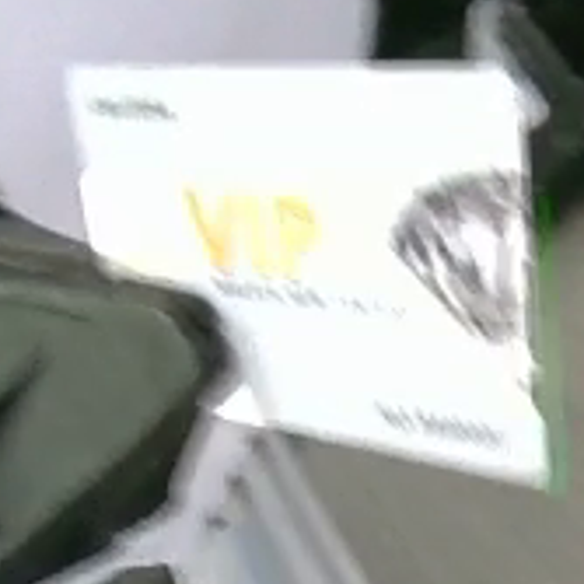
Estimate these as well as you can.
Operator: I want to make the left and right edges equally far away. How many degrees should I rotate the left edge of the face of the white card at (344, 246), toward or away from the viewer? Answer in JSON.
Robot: {"turn": "toward", "degrees": 43}
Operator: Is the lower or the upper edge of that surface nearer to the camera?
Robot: upper
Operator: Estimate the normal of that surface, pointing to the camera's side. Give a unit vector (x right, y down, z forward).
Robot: (-0.68, 0.30, -0.67)
